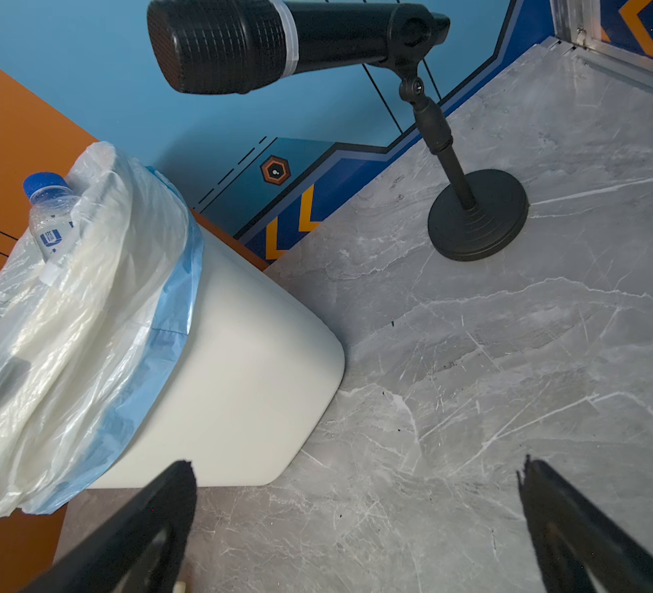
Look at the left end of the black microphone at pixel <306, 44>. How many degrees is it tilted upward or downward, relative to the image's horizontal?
8° downward
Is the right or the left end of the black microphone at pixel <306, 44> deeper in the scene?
the right end
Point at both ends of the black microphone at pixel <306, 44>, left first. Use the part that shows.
<158, 64> and <449, 24>
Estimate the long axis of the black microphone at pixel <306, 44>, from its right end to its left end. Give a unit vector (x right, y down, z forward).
x=-0.76, y=0.47, z=-0.45
